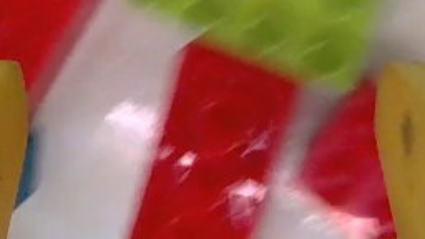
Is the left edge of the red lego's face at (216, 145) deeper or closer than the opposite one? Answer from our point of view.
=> Deeper.
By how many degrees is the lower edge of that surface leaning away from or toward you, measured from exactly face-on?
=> 19 deg away.
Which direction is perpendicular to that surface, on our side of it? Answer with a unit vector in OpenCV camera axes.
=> (-0.28, 0.28, -0.92)
